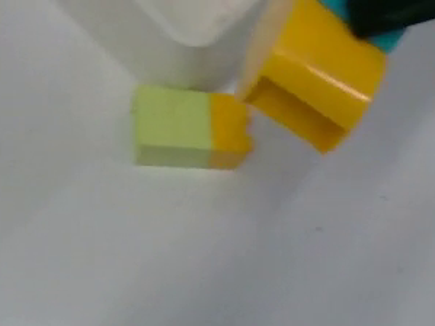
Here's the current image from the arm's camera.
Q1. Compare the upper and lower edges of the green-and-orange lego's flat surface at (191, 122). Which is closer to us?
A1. The lower edge

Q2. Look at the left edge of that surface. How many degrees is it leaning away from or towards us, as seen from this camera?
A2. 10 deg towards us

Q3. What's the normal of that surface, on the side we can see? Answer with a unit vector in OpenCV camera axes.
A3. [0.20, -0.32, -0.93]

